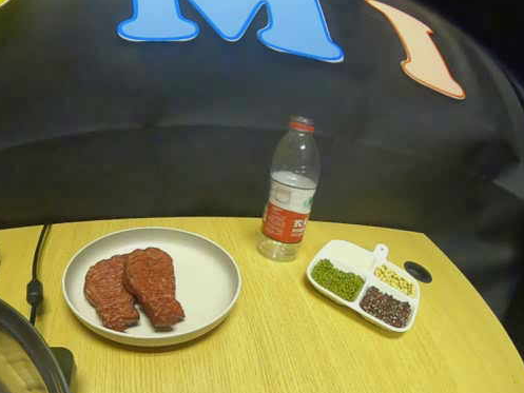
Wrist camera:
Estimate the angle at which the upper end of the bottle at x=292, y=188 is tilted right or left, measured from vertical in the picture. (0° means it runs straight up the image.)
9 degrees right.

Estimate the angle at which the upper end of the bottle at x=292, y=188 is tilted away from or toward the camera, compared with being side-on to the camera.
10 degrees toward.

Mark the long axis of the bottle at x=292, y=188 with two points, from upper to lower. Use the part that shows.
x=300, y=116 and x=276, y=260

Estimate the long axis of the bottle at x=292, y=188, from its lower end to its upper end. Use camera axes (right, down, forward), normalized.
x=0.17, y=-0.96, z=-0.21

